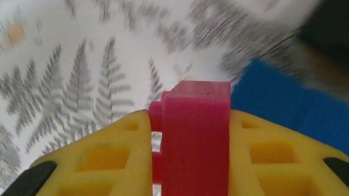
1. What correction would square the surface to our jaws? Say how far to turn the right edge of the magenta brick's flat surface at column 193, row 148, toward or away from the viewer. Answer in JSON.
{"turn": "away", "degrees": 7}
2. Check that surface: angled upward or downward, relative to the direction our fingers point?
up
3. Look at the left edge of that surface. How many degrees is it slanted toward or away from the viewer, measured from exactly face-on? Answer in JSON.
{"direction": "away", "degrees": 6}
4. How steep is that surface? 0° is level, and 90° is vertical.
12 degrees
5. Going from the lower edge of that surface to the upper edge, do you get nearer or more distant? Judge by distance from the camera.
nearer
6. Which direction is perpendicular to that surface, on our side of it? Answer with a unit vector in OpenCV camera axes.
[-0.15, 0.25, -0.95]
